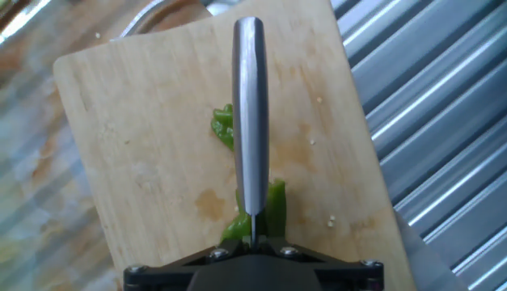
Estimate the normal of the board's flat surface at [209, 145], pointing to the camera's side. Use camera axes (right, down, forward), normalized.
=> [-0.03, 0.04, -1.00]
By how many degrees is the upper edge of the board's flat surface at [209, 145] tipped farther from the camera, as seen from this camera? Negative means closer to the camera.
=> -2
